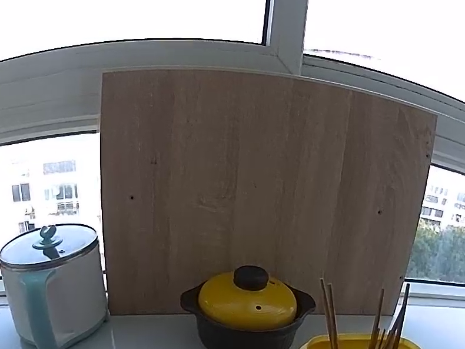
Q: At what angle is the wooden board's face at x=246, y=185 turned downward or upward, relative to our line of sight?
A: 9 deg down
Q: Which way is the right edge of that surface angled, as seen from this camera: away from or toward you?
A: away
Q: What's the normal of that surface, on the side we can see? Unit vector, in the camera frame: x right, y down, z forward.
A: x=0.11, y=0.13, z=-0.99
